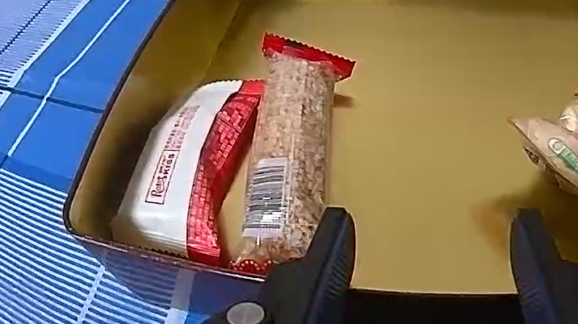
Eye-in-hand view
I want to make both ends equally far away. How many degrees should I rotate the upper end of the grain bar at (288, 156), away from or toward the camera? Turn it toward the camera by 35 degrees
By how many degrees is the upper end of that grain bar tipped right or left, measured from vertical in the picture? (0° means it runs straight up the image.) Right by 9 degrees
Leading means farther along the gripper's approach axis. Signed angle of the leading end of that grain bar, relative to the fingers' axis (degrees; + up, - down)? 33
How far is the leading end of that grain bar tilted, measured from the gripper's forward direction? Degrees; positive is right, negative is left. -3
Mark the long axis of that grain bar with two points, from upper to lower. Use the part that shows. (309, 40) and (273, 272)
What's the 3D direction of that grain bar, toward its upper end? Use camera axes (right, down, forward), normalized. x=0.13, y=-0.83, z=0.54
